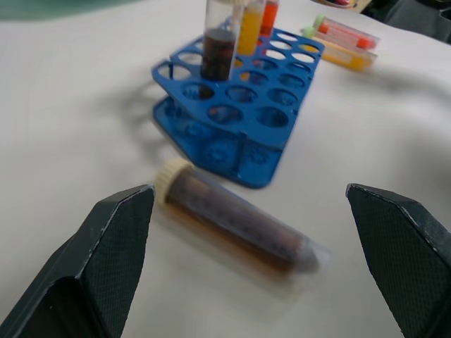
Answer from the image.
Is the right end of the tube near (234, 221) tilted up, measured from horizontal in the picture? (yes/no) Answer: No.
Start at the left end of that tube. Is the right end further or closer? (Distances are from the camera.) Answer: Closer.
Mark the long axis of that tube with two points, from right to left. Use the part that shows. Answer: (316, 271) and (158, 174)
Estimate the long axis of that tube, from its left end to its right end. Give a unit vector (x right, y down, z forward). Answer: (0.84, 0.47, -0.28)
